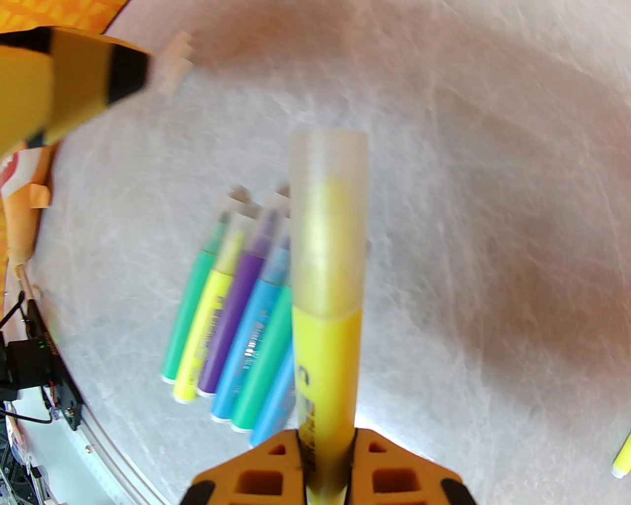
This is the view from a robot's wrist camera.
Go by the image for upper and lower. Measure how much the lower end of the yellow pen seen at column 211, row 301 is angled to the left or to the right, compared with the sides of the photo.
left by 19°
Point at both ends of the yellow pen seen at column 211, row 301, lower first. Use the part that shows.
column 179, row 402 and column 250, row 201
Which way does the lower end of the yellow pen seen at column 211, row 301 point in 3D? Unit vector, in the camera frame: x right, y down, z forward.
[-0.39, 0.92, 0.04]
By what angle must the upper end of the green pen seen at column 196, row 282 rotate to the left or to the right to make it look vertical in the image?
turn it left by 21°
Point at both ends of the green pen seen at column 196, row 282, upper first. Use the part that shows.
column 238, row 184 and column 163, row 381
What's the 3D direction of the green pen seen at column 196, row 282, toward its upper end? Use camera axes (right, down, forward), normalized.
[0.40, -0.92, 0.03]
